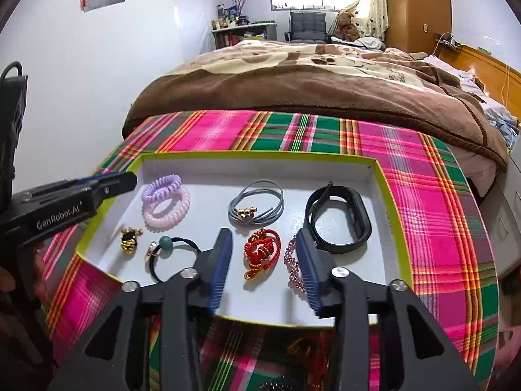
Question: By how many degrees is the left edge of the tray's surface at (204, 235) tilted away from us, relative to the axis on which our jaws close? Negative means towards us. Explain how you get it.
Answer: Normal (right, down, forward): [-0.10, -0.66, -0.75]
Line between the fingertips: [1.00, 0.00, -0.01]
Result: 5

